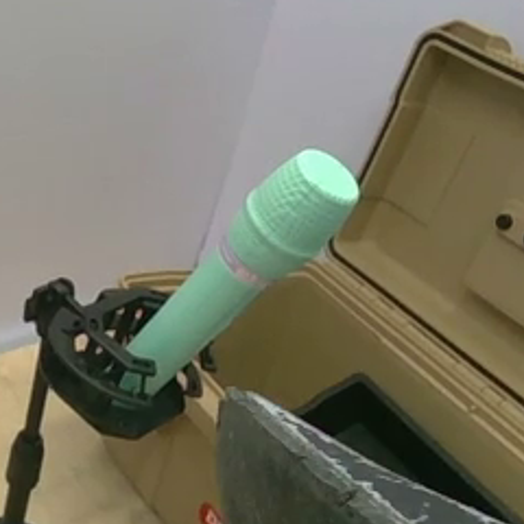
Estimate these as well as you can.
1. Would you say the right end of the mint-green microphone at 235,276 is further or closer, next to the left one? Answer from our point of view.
closer
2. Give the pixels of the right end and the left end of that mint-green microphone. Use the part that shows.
346,167 and 130,379
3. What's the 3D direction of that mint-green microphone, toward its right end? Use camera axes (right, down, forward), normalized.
x=0.59, y=-0.60, z=-0.54
